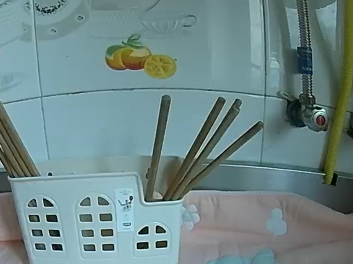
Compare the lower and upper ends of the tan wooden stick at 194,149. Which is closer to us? the upper end
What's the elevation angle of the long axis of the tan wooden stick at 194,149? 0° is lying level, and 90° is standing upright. 62 degrees
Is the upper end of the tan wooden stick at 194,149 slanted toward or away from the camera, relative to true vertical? toward the camera
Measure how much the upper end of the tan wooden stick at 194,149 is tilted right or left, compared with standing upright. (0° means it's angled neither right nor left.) right by 25 degrees
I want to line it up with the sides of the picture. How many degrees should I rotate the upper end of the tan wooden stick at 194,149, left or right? turn it left by 30 degrees
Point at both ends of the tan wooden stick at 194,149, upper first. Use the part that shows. 223,97 and 164,201
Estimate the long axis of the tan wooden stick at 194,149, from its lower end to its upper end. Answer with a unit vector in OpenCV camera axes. [0.41, -0.82, -0.39]
